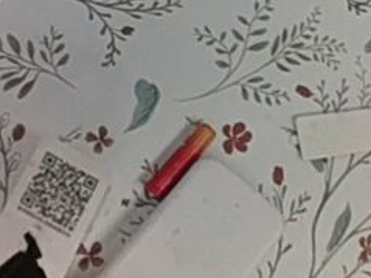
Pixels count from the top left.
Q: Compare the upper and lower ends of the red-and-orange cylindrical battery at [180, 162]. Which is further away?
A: upper
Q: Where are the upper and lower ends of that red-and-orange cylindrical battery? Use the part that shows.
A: [211, 127] and [150, 196]
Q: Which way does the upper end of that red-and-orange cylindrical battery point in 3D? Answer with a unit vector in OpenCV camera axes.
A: x=0.64, y=-0.72, z=0.26
